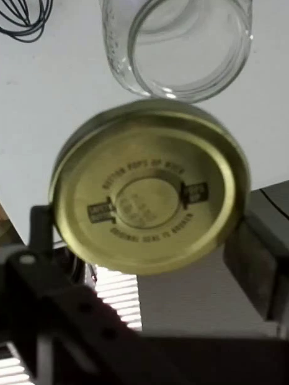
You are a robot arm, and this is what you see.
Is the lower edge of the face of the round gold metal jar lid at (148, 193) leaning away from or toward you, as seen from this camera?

Away from me

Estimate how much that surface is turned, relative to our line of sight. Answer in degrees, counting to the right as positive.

8

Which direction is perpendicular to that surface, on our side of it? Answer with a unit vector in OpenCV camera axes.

x=0.12, y=0.40, z=-0.91

